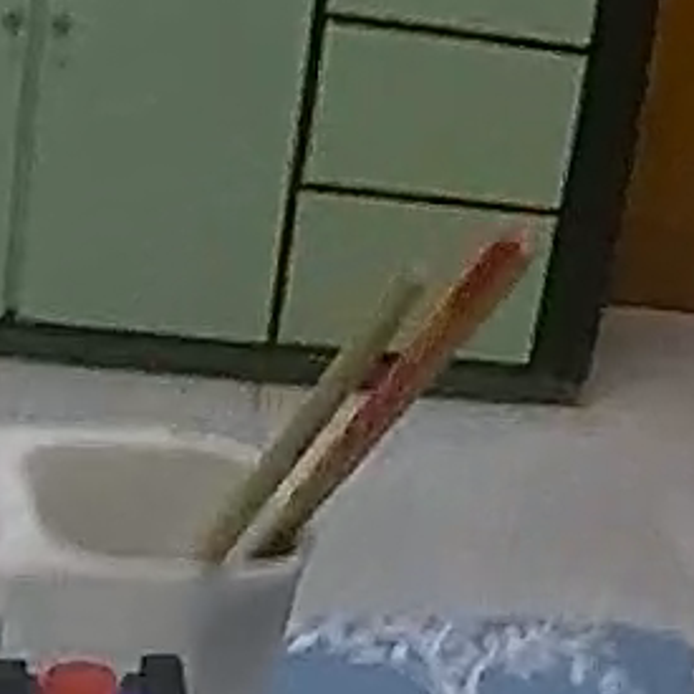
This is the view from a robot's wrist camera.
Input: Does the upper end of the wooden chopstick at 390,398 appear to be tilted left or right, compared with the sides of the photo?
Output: right
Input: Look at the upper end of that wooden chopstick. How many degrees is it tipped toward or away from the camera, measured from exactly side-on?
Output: 27° toward the camera
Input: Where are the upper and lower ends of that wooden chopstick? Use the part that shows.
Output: 524,235 and 253,558
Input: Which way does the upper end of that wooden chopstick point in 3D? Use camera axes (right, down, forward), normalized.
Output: (0.56, -0.70, -0.44)
